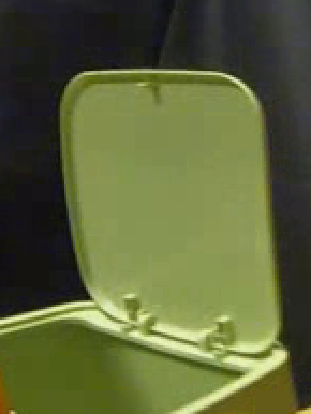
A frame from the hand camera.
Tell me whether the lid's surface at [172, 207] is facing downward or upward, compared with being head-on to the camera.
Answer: down
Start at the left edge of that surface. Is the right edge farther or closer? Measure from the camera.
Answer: closer
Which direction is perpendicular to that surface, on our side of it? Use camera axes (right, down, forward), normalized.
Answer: x=-0.69, y=0.19, z=-0.70
